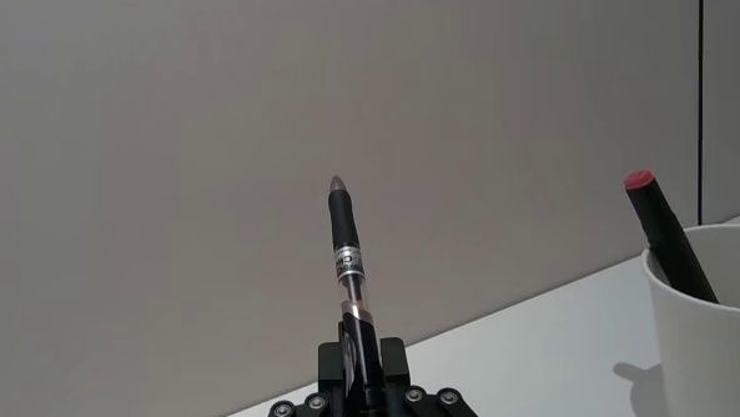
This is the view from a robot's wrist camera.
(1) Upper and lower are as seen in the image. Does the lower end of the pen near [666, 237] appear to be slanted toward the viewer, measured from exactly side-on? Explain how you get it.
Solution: Ends: lower [701, 307]; upper [633, 172]
Axis, upper to lower (right, down, forward): x=0.50, y=0.85, z=0.16
Result: no
